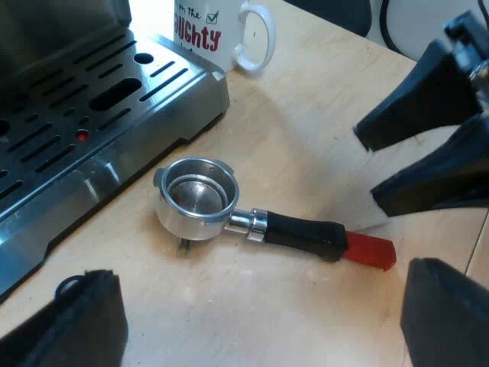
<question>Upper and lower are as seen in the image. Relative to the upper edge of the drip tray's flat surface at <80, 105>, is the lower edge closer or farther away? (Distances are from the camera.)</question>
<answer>Closer.</answer>
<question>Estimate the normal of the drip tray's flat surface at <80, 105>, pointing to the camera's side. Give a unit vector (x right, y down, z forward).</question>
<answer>(0.14, -0.65, -0.75)</answer>
